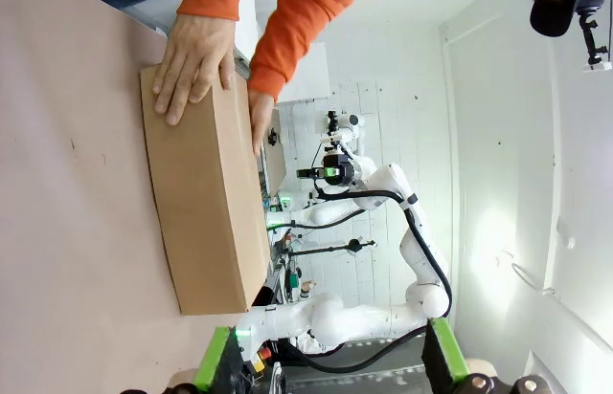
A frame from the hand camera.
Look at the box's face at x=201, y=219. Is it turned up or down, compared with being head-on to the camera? Down
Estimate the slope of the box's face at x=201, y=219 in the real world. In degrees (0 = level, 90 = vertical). 90°
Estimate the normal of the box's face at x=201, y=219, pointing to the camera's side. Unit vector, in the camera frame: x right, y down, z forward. (-0.05, 0.20, -0.98)
